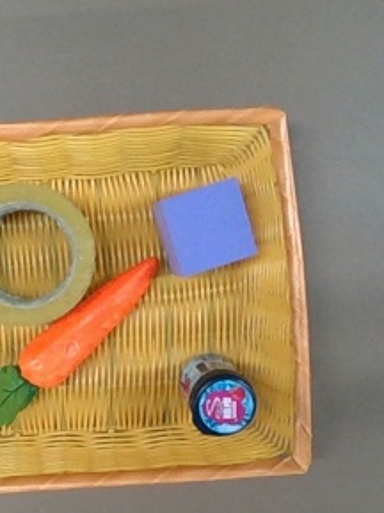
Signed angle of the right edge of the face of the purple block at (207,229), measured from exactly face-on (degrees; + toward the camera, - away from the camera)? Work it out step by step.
Normal (right, down, forward): [0.15, 0.02, -0.99]
Result: -10
